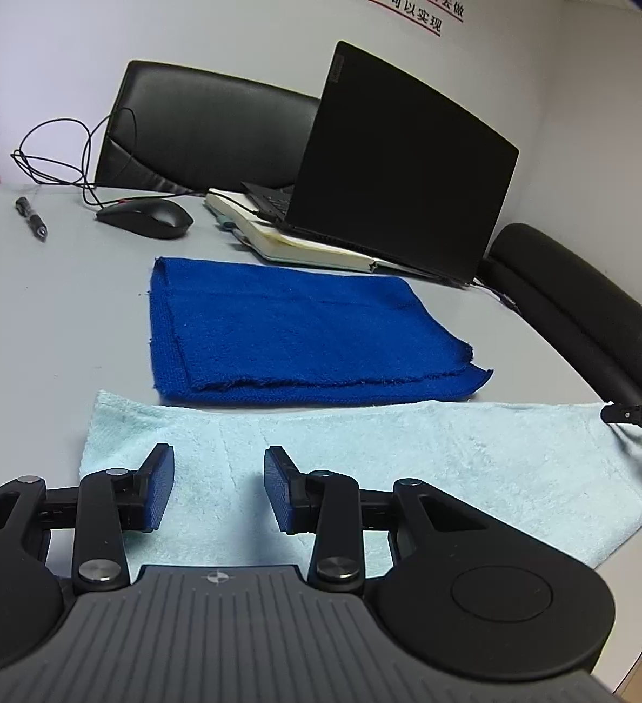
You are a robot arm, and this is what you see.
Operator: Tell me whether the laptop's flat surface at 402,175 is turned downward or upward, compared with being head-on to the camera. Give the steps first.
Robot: Normal (right, down, forward): [0.38, 0.55, -0.75]
Result: down
